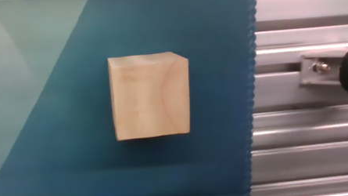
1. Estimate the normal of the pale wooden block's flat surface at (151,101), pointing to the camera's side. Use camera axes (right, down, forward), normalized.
(0.22, 0.18, -0.96)
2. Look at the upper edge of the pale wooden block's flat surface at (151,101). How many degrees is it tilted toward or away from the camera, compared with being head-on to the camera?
toward the camera by 11°
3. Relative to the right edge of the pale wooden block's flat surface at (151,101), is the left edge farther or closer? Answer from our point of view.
closer
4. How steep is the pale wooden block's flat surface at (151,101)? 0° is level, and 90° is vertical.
1°
